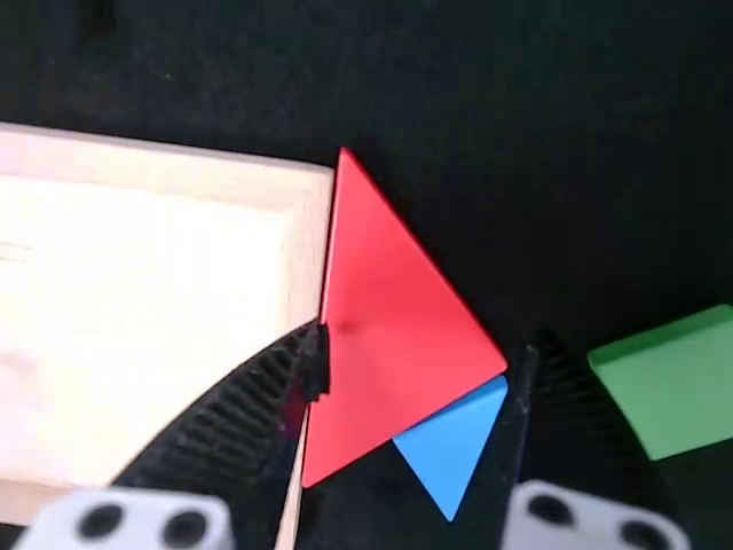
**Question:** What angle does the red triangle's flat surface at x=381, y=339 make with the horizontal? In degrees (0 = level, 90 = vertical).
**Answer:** 1°

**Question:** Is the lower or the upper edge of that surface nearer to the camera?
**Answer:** The upper edge

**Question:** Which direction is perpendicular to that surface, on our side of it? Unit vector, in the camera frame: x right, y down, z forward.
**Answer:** [-0.02, 0.38, -0.92]

